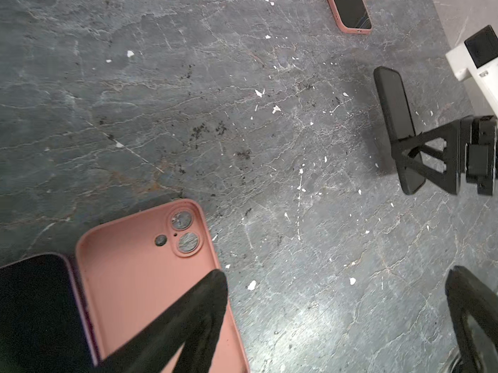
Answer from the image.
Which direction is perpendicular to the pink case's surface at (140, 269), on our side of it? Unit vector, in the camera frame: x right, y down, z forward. (0.22, -0.15, -0.96)
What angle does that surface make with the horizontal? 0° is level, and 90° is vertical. 1°
